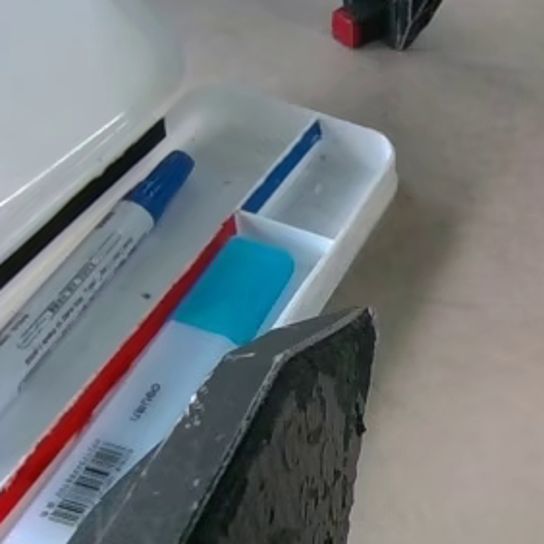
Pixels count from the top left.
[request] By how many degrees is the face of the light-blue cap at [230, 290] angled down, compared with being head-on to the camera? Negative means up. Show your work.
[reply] Normal (right, down, forward): [-0.07, -0.68, -0.73]
Result: -42
